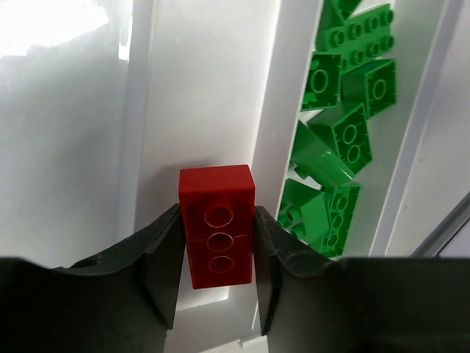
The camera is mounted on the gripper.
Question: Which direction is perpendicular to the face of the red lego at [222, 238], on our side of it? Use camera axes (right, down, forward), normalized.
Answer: x=0.11, y=0.54, z=-0.84

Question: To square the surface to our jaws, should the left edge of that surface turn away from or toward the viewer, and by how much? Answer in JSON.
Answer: {"turn": "away", "degrees": 6}

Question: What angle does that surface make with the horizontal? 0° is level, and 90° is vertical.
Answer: 29°

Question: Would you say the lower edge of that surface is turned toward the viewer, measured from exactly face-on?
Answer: no

